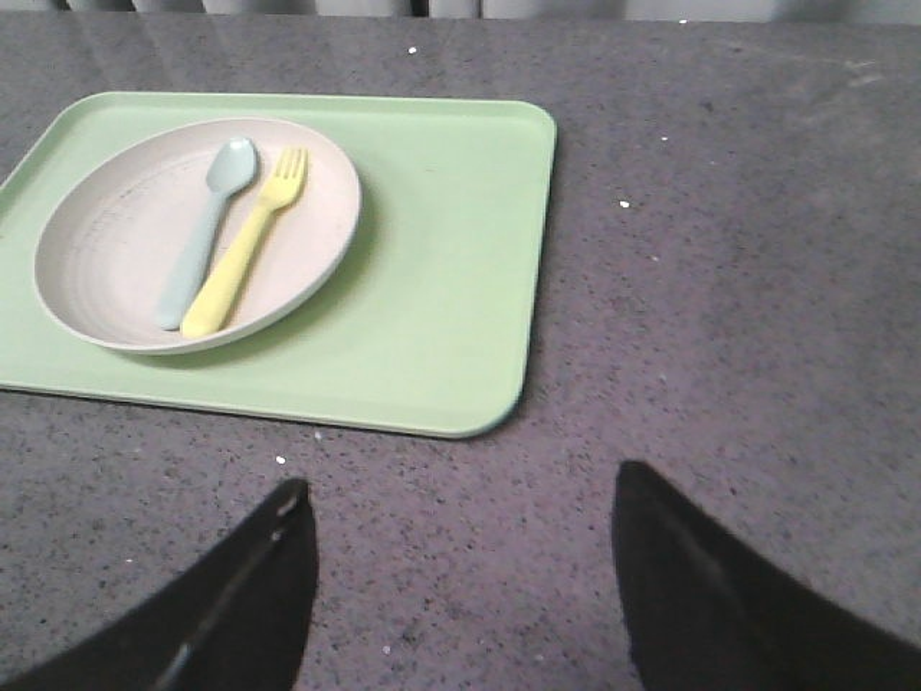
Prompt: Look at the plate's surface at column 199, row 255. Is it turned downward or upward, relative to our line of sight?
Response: Up.

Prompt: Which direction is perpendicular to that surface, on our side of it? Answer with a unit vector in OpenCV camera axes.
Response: [-0.07, -0.60, -0.80]

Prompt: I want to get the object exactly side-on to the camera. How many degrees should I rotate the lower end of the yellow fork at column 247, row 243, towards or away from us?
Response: Turn it away from us by 37°.

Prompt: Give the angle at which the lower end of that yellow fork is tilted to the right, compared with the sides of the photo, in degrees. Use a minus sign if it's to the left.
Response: -30

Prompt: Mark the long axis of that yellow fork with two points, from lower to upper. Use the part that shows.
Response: column 191, row 339 and column 302, row 148

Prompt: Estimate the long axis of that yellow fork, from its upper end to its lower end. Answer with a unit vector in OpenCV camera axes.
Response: [-0.23, 0.78, -0.58]

